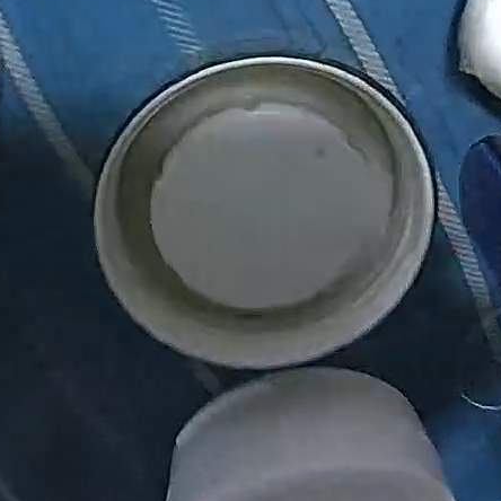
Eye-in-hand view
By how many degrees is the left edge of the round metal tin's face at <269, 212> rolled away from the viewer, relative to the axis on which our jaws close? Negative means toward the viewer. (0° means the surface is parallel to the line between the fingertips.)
3

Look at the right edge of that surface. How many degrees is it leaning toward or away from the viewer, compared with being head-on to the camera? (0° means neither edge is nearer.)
5° away from the viewer

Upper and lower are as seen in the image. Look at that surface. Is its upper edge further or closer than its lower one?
Closer

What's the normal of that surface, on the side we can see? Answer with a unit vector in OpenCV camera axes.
x=0.06, y=0.35, z=-0.93

